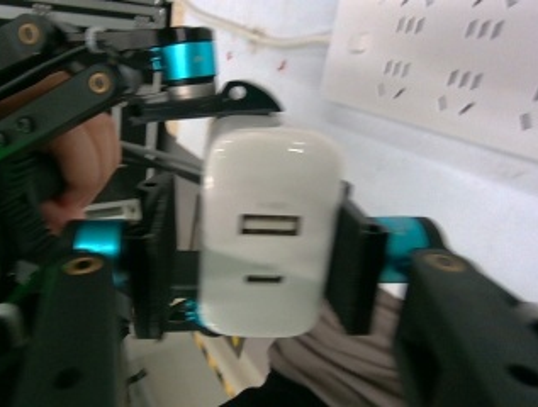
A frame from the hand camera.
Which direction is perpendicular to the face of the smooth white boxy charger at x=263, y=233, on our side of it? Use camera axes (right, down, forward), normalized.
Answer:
x=0.19, y=0.28, z=-0.94
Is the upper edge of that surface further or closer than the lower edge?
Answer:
closer
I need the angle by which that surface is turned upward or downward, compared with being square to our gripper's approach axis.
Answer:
up by 2°
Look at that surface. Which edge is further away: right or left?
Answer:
right
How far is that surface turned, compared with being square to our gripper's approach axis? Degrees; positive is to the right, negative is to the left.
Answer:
1
